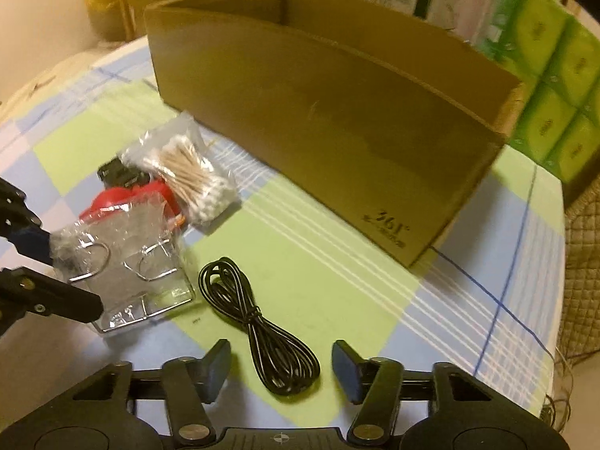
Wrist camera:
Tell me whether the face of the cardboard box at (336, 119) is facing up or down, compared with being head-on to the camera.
down

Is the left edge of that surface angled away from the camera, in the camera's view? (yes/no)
yes

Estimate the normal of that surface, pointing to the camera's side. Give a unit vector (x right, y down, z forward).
x=-0.65, y=0.58, z=-0.50

